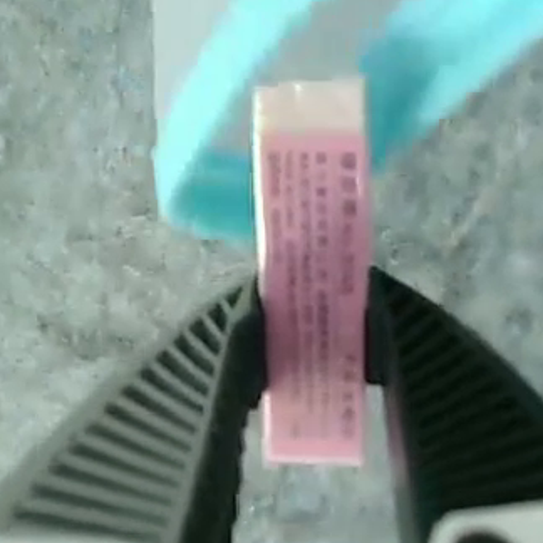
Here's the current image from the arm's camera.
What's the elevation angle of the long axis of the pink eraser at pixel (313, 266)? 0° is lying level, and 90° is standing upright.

11 degrees

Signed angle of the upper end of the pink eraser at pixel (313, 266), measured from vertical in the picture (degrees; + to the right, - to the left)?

1

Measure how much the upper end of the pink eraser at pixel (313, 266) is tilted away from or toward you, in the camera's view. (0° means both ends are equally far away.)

26 degrees toward

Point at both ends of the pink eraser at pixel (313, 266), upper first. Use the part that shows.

(316, 76) and (310, 464)

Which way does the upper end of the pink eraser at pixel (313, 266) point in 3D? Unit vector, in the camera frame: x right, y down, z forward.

(-0.01, -0.91, -0.41)

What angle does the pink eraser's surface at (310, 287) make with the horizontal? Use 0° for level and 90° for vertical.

17 degrees

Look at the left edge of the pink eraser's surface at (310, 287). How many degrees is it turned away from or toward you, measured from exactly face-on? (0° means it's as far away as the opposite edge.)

5 degrees away

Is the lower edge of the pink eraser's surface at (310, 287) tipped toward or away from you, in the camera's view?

Away

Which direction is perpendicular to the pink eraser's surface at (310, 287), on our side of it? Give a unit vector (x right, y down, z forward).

(-0.12, 0.41, -0.91)

